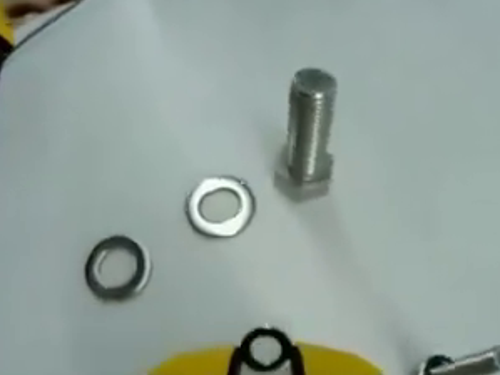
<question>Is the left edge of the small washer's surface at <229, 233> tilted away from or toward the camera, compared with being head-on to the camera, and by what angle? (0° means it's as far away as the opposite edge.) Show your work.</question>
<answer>Normal (right, down, forward): (-0.05, -0.58, -0.81)
Result: 6° away</answer>
